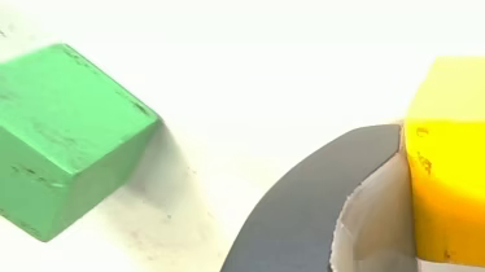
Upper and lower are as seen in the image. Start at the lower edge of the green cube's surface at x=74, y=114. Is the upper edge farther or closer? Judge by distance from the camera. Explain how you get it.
Normal (right, down, forward): [0.43, -0.61, -0.67]
Result: Farther
